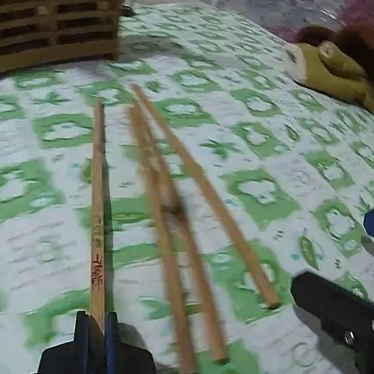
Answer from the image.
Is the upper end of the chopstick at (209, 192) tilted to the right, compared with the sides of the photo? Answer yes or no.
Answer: no
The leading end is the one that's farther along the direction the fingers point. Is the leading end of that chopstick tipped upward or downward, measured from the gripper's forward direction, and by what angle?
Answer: up by 39 degrees
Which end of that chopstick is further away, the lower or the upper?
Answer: upper
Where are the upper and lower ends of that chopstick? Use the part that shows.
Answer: (131, 83) and (275, 308)
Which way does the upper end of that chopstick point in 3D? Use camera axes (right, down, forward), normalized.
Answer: x=-0.42, y=-0.69, z=0.59
